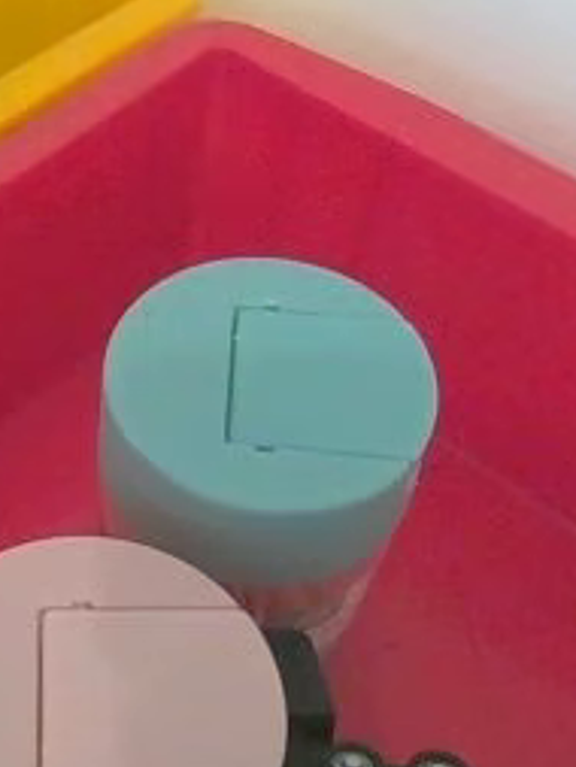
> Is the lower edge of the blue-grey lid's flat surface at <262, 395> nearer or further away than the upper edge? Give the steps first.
Normal (right, down, forward): x=0.10, y=-0.61, z=-0.78
Result: Nearer
